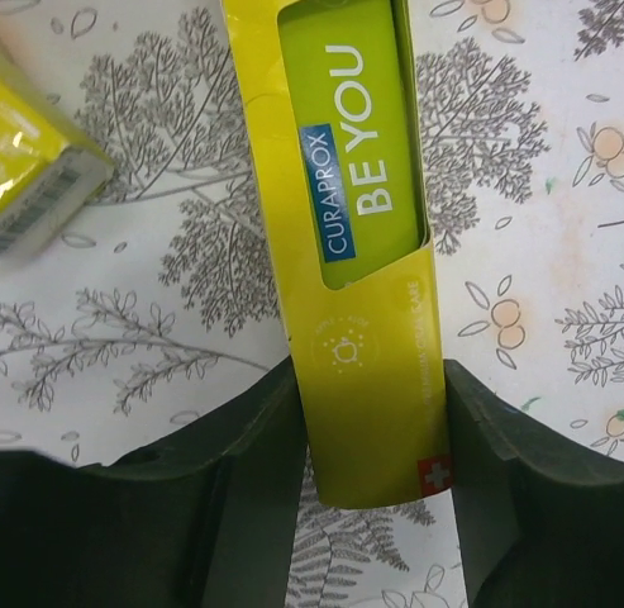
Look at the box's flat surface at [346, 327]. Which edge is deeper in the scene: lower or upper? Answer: The lower edge.
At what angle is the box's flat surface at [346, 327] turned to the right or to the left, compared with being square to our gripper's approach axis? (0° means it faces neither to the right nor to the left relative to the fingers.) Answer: 6° to the right.
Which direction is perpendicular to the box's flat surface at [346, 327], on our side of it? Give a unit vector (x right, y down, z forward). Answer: [-0.05, 0.19, -0.98]
